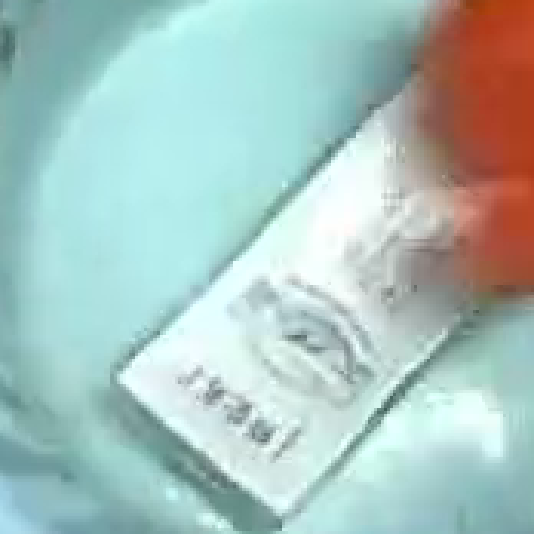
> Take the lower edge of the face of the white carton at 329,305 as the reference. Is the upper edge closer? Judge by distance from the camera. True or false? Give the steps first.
Normal (right, down, forward): x=-0.04, y=-0.19, z=-0.98
Result: false
